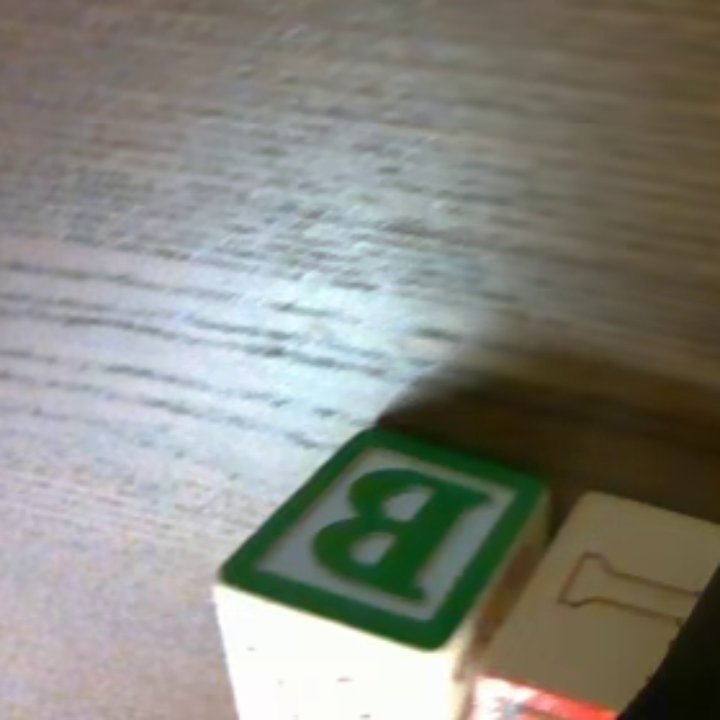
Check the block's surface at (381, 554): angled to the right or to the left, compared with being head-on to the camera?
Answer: left
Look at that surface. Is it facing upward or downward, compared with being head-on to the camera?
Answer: up
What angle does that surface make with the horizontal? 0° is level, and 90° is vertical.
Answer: 86°
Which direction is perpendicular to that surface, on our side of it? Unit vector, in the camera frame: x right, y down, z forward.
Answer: [-0.13, -0.78, -0.62]
